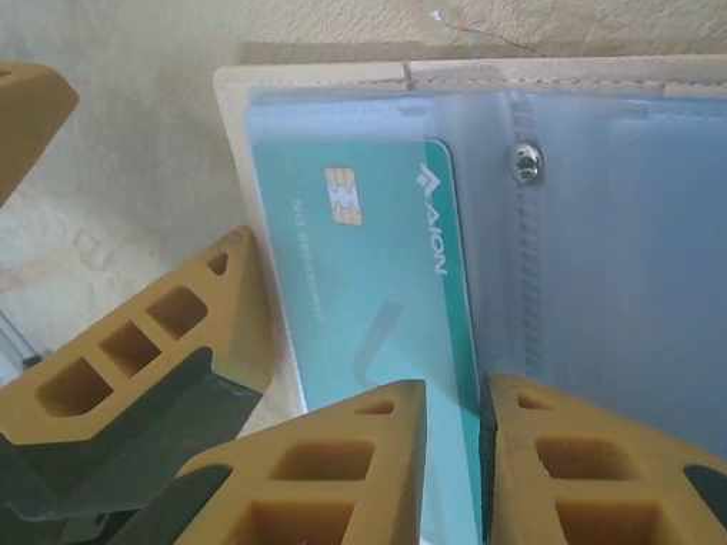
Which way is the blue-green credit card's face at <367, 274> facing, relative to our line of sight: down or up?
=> down
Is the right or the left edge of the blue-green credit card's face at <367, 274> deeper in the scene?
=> the left edge
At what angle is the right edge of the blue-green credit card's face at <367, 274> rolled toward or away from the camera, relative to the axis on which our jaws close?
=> 38° toward the camera
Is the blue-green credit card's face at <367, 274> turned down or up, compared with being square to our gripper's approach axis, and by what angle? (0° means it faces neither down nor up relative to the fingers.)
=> 6° up
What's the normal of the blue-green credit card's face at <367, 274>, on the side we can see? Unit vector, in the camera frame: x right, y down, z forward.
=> (-0.73, 0.36, -0.57)
